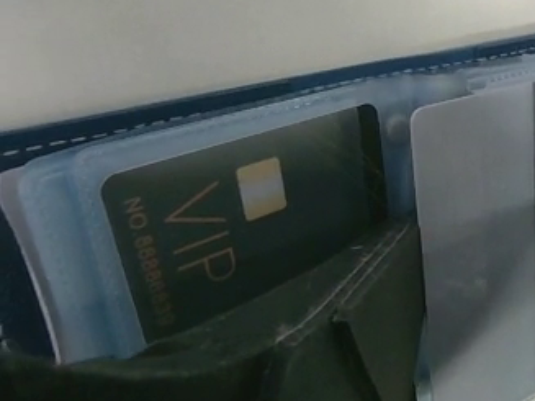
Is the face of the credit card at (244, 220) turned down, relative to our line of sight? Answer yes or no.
Yes

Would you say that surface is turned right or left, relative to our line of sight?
Right

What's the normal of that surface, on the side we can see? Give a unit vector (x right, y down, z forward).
(0.34, 0.24, -0.91)

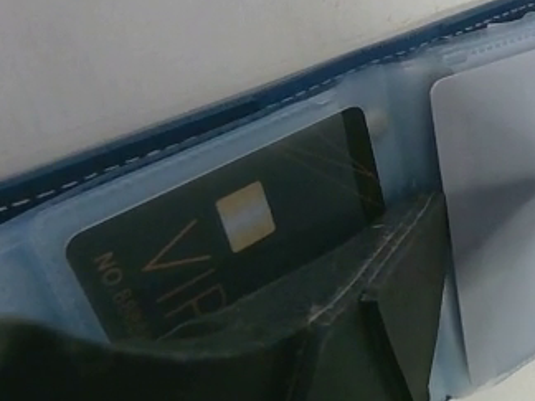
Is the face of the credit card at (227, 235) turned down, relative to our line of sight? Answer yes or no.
Yes

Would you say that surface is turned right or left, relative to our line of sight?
Right

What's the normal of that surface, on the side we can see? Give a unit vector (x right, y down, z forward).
(0.42, 0.31, -0.85)

